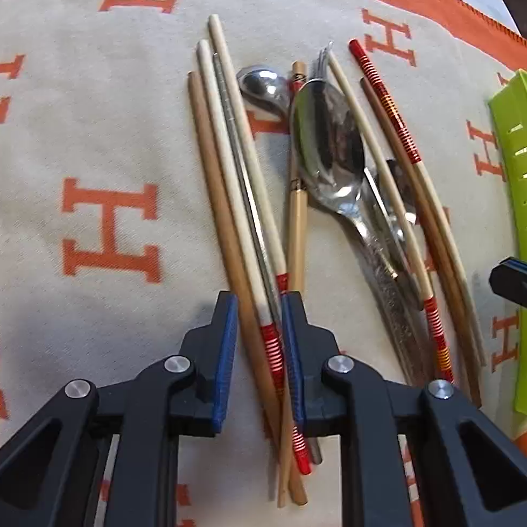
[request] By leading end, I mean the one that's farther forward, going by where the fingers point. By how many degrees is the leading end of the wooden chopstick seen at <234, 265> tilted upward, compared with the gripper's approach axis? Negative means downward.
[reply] 66
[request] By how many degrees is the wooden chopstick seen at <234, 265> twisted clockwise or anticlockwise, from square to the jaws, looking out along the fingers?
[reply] 15 degrees anticlockwise
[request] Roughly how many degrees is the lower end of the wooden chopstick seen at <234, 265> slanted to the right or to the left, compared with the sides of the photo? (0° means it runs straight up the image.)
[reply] 14 degrees to the right
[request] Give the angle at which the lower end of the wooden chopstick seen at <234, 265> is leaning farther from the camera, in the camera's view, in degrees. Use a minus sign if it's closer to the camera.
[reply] -1
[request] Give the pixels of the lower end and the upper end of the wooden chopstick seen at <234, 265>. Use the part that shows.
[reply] <284, 454> and <192, 71>
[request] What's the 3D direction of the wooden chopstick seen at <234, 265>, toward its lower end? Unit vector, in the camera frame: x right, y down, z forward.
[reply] (0.24, 0.97, 0.01)
